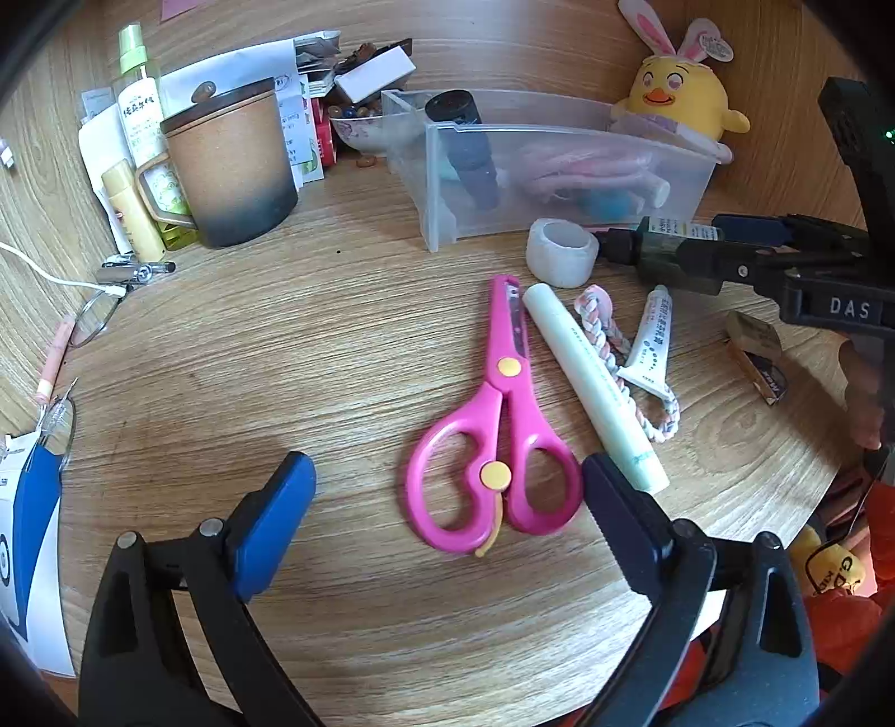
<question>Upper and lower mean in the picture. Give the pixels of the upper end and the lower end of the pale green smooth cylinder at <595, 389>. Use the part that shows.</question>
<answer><529, 287> and <652, 495></answer>
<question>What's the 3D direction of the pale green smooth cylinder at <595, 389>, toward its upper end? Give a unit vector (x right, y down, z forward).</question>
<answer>[-0.30, -0.77, 0.56]</answer>
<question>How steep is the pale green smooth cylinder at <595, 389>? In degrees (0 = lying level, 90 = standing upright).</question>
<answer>1°.</answer>
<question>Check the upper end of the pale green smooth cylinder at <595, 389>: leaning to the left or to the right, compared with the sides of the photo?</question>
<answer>Left.</answer>
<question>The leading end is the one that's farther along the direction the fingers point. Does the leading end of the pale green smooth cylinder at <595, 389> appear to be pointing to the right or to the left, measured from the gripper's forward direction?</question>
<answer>Left.</answer>
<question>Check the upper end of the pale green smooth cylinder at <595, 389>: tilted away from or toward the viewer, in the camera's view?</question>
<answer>Away.</answer>
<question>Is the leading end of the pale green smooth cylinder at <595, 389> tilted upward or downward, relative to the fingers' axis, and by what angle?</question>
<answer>38° up.</answer>
